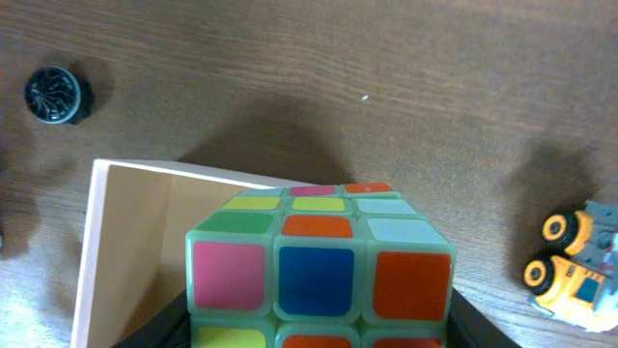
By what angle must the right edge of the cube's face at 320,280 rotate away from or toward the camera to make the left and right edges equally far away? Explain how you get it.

Normal (right, down, forward): [-0.05, 0.13, -0.99]
Result: Turn it away from the camera by 1°.

